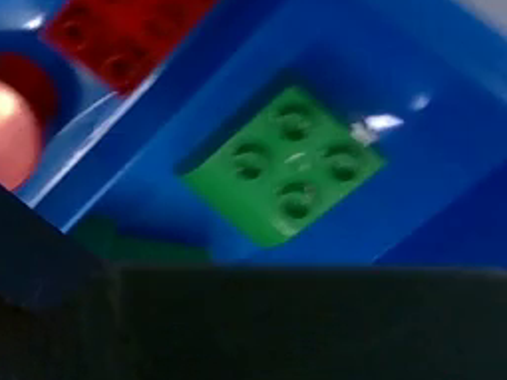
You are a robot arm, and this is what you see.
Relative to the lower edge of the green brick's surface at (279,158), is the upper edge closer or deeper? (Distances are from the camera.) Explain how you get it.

Normal (right, down, forward): (-0.02, 0.38, -0.93)
Result: Closer

